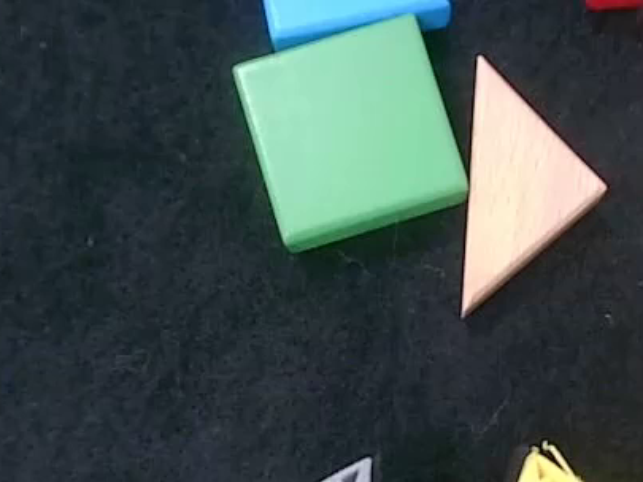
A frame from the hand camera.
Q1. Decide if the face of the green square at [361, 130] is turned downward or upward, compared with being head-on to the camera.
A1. upward

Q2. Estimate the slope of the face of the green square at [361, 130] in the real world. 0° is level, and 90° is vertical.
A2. 0 degrees

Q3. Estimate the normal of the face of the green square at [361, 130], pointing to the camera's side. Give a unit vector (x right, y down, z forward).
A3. [-0.14, -0.26, -0.96]

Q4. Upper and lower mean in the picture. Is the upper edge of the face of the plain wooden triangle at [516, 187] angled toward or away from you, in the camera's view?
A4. away from me

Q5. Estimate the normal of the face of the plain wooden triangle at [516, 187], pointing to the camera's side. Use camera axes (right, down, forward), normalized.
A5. [-0.16, -0.28, -0.94]

